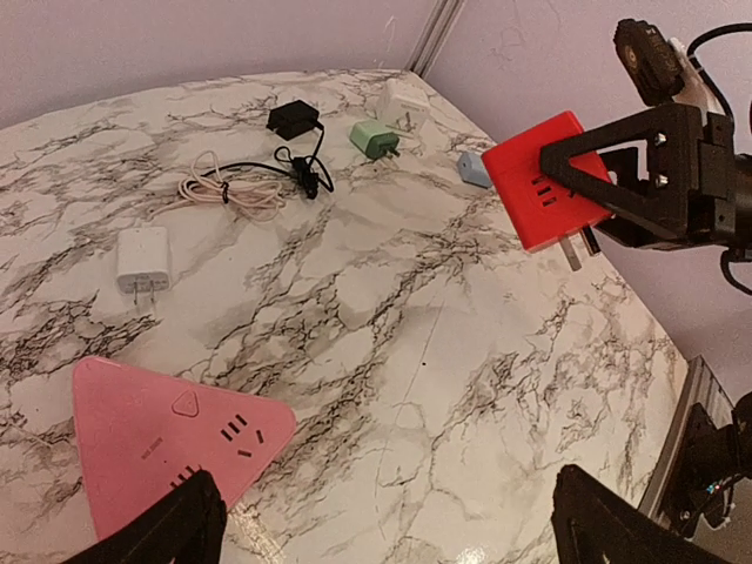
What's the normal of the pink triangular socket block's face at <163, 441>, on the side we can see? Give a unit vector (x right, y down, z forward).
(0.48, -0.44, -0.76)

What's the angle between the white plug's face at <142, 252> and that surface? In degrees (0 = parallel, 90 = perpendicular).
10°

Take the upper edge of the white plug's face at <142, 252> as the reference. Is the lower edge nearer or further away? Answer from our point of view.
nearer

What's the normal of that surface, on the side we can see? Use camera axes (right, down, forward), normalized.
(0.35, -0.56, -0.75)

